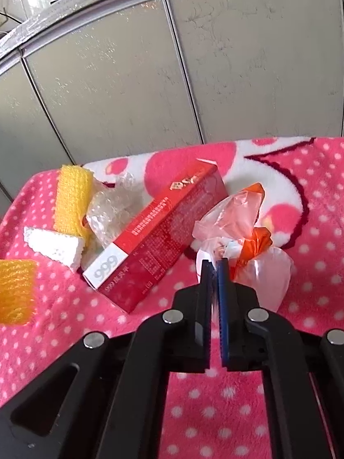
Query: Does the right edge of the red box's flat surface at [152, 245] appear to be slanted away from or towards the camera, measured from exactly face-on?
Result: Away from the camera.
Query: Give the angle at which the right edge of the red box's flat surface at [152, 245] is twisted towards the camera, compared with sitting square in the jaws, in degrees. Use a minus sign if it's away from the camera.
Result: -48
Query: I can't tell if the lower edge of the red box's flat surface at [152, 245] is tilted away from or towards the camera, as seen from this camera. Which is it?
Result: Away from the camera.
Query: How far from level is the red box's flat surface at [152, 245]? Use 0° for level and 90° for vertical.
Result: 83°.
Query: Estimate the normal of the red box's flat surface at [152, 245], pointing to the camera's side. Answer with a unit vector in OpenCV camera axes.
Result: [0.63, 0.31, -0.71]
